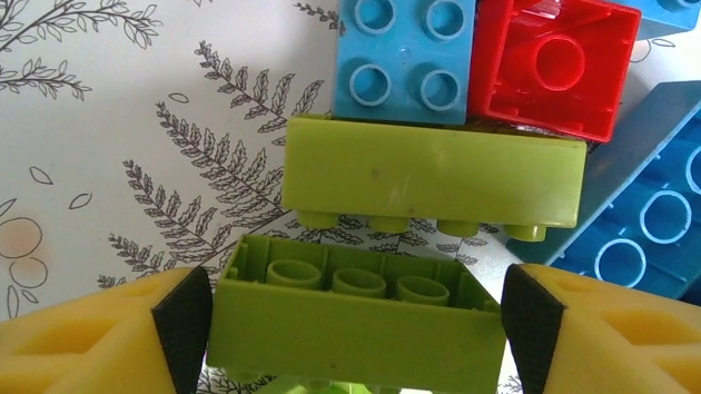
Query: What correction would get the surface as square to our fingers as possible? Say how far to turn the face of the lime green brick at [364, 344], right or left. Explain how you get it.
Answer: Normal (right, down, forward): (0.02, 0.19, -0.98)
Fingers: (0.00, -0.57, 0.82)
Result: turn it 2° left
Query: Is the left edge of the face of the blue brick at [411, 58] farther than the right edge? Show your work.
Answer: Normal (right, down, forward): (0.08, 0.19, -0.98)
Result: no
